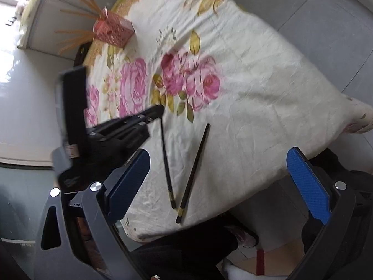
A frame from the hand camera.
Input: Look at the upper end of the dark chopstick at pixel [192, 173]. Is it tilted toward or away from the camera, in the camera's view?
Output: toward
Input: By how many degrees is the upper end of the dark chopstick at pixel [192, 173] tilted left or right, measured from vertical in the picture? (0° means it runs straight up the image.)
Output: 17 degrees right
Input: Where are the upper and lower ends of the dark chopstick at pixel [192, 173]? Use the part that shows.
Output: [208, 123] and [177, 223]
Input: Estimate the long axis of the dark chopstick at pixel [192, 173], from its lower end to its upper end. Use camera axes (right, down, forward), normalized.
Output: x=0.28, y=-0.92, z=-0.27
